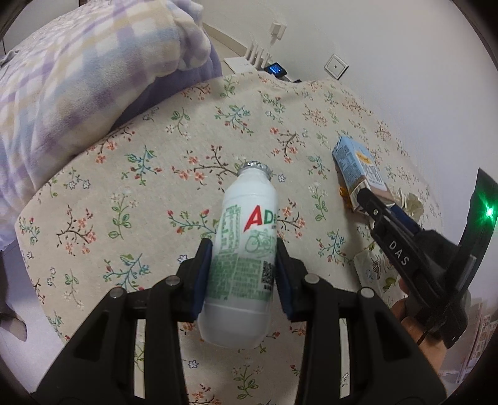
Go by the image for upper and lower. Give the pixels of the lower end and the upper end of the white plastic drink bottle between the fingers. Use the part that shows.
(232, 348) and (254, 160)
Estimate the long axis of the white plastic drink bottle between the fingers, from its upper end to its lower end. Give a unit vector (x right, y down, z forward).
[-0.09, 0.86, -0.50]
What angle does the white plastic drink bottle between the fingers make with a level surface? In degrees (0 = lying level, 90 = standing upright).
6°
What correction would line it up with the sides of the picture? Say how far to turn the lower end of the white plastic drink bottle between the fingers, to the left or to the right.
Turn it right by 7°
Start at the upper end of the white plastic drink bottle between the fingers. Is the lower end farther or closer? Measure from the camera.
Closer
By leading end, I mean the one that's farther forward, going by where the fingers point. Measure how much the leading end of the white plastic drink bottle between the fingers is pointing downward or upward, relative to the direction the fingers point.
Up by 43°
